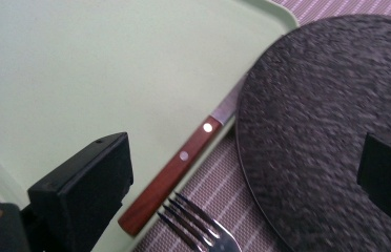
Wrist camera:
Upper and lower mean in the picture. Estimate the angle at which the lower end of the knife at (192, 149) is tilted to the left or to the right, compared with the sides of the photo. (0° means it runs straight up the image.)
to the left by 40°
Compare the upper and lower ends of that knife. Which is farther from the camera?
the upper end
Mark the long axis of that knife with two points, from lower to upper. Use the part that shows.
(124, 230) and (251, 78)
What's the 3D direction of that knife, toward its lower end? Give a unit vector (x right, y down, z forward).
[-0.63, 0.74, -0.26]
